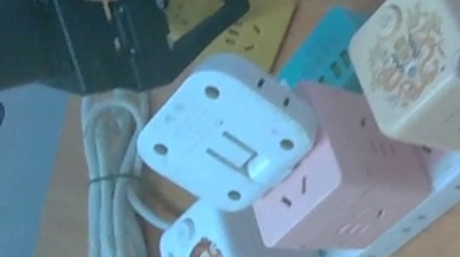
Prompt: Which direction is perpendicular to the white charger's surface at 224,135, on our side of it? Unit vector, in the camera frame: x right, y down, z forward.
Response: (-0.30, 0.56, -0.77)

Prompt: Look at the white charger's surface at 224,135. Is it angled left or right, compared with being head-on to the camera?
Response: Left

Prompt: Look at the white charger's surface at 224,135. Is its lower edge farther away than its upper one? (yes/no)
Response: Yes

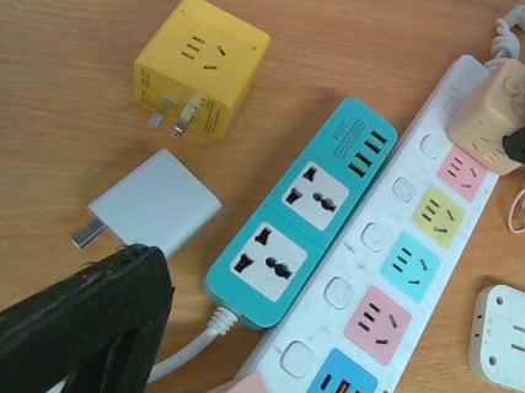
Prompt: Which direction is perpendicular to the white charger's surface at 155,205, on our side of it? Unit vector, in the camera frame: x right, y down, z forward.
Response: (0.17, -0.25, -0.95)

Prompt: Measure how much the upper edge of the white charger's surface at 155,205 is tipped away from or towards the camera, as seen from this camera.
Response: 14° away

